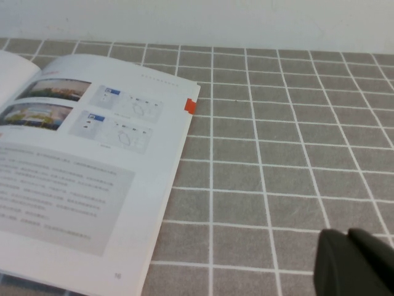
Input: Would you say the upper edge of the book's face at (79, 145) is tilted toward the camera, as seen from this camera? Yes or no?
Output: No.
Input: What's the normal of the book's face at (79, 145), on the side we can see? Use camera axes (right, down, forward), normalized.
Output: [0.28, -0.71, -0.65]
